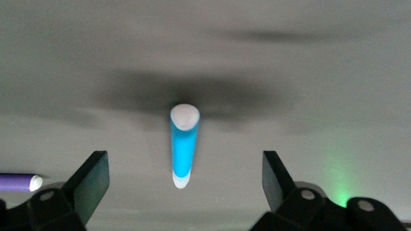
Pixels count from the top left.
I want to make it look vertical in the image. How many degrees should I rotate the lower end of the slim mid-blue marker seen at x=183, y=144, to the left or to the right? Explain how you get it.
Ends: lower x=180, y=188; upper x=186, y=103
Result: Turn it 5 degrees right.
